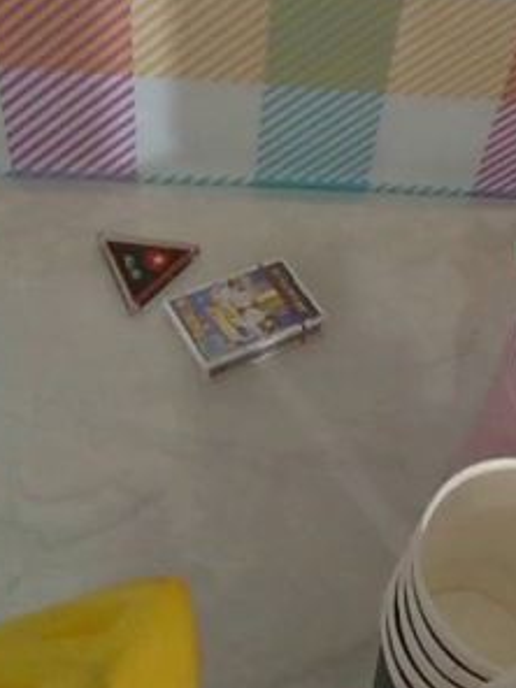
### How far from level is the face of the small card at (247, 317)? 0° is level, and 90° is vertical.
1°

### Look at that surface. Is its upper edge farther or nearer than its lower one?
farther

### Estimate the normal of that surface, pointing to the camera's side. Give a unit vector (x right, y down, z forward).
[0.05, -0.57, -0.82]

